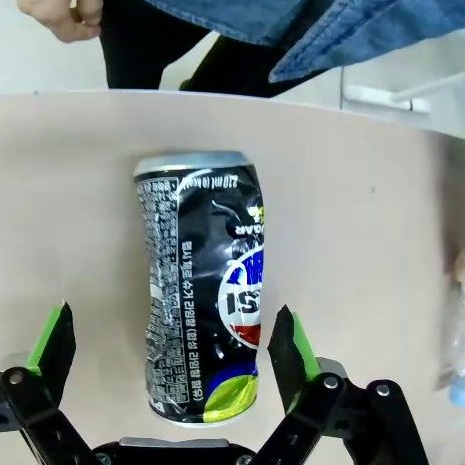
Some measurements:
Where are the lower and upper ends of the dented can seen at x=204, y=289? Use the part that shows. x=198, y=426 and x=204, y=151
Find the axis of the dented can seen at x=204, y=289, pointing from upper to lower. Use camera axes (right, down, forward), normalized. x=-0.01, y=0.99, z=0.12
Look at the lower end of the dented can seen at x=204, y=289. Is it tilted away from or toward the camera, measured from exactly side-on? away
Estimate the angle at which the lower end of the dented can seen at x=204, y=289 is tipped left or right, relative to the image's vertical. 1° left
